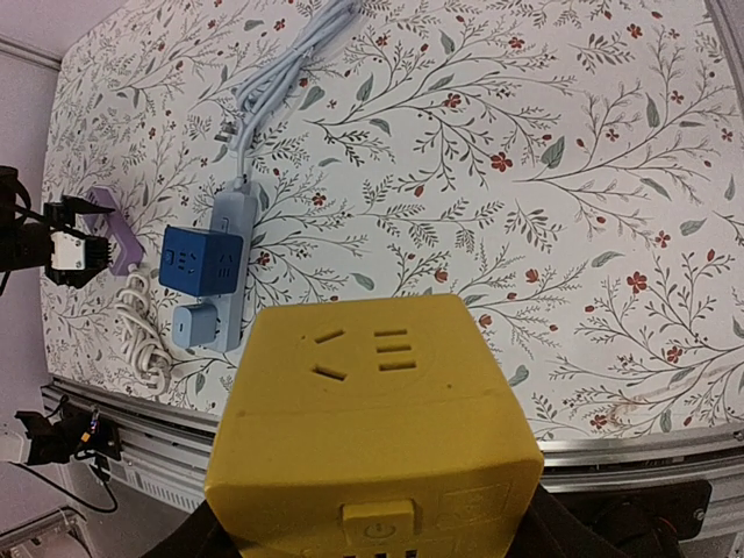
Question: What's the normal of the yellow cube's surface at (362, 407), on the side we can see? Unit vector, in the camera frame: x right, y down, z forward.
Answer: (-0.05, -0.88, -0.48)

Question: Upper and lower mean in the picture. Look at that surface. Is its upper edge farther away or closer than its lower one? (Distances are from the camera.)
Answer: farther away

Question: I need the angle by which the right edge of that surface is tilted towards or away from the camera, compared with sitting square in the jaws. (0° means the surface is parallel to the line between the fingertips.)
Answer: towards the camera by 1°

